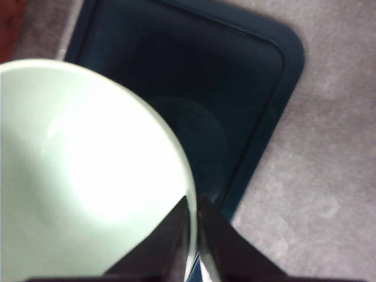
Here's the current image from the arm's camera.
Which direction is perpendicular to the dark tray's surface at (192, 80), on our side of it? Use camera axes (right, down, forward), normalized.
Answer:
[-0.24, 0.08, -0.97]
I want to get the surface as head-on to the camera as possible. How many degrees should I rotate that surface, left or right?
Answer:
Turn it 13° right.
